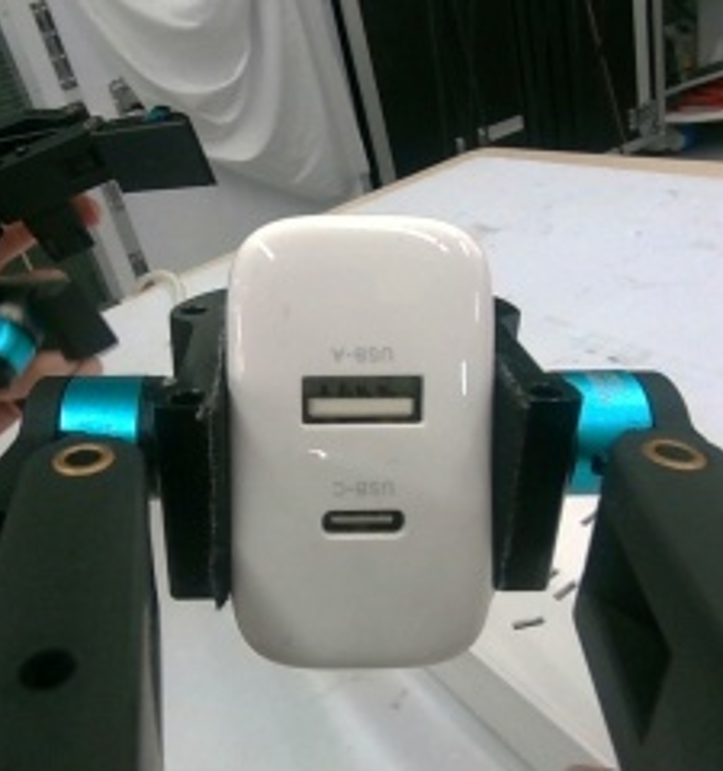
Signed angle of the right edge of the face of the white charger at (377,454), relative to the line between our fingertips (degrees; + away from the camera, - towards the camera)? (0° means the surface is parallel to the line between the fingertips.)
-4

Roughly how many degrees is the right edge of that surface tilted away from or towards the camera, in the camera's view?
4° away from the camera

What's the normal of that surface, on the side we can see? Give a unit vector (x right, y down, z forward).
[0.05, 0.06, -1.00]

